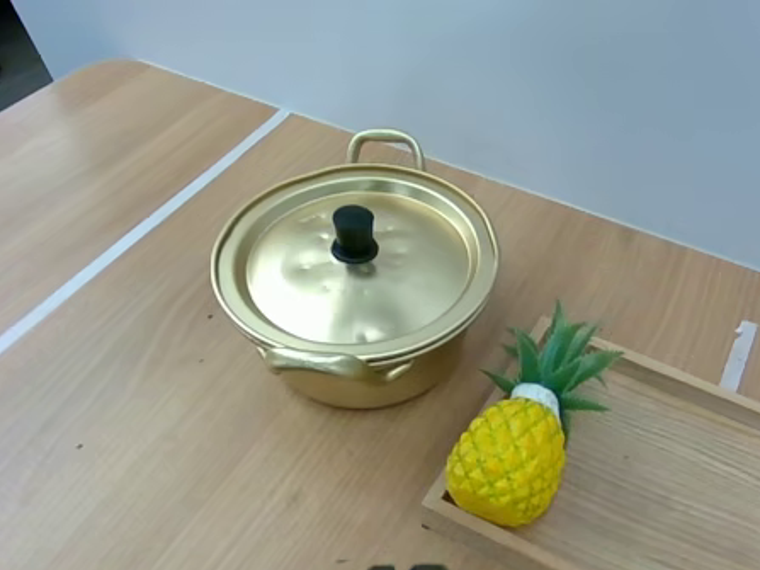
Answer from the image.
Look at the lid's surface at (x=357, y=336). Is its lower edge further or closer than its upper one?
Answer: closer
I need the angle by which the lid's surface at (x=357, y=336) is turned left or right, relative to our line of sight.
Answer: 8° left
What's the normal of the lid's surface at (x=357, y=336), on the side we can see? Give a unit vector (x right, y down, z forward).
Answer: (-0.07, -0.74, -0.67)
